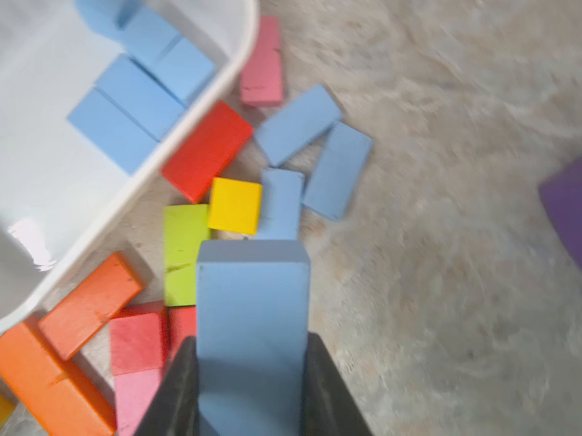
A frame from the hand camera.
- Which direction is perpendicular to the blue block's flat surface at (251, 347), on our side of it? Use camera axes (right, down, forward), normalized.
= x=0.13, y=0.27, z=-0.95
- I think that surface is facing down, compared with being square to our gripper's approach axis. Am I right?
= no
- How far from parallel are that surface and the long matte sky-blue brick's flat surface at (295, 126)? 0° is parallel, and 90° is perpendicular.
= 16°
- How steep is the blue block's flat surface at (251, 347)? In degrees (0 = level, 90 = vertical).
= 17°
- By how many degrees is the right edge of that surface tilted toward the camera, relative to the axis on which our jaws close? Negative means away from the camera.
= 0
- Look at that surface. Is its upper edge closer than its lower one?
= yes
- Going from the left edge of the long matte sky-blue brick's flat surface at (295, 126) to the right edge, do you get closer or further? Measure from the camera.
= further
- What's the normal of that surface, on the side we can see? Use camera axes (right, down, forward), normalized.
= x=0.17, y=-0.01, z=-0.99
